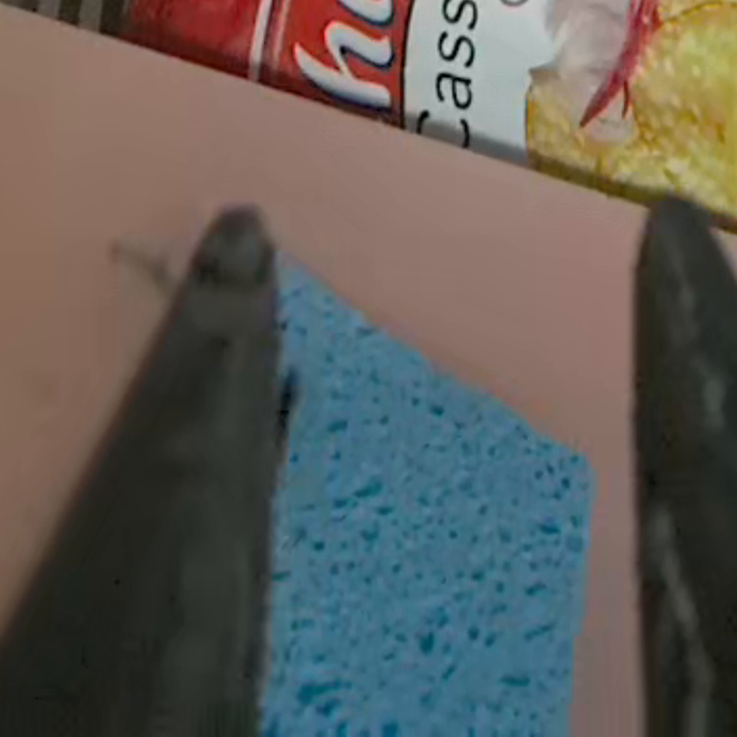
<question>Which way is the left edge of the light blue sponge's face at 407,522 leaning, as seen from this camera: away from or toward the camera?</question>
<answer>toward the camera</answer>
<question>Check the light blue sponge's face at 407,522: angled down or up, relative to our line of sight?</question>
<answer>up</answer>
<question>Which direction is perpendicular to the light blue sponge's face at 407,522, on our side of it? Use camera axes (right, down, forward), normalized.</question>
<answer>(0.43, -0.66, -0.61)</answer>
